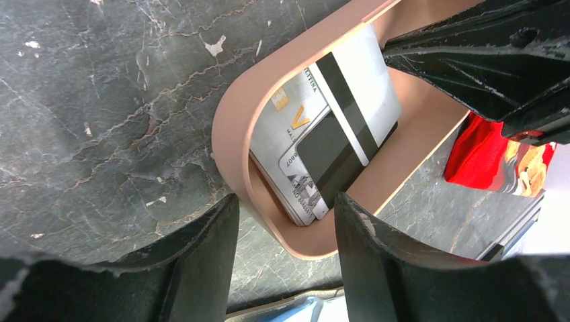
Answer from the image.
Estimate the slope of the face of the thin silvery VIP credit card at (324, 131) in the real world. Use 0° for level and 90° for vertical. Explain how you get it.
Normal (right, down, forward): [0.61, 0.22, -0.76]
Up: [0.56, 0.27, -0.78]
Result: 4 degrees.

